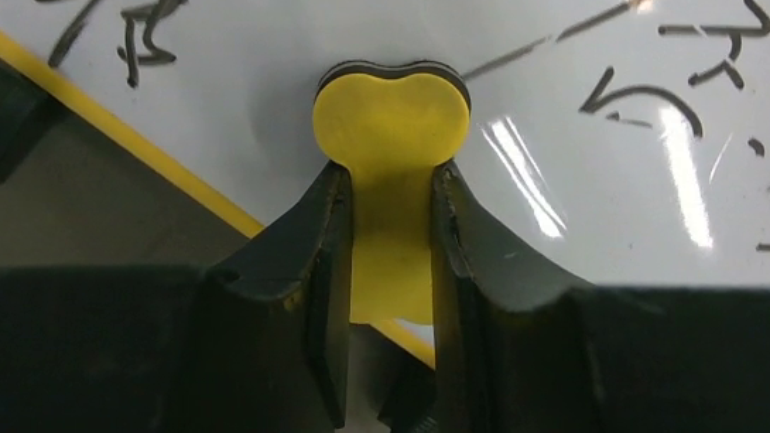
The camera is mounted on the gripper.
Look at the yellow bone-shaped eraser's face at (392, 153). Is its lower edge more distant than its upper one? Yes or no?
Yes.

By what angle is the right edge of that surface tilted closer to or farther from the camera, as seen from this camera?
1° closer.

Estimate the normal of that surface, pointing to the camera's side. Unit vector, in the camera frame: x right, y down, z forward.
(-0.03, 0.37, -0.93)

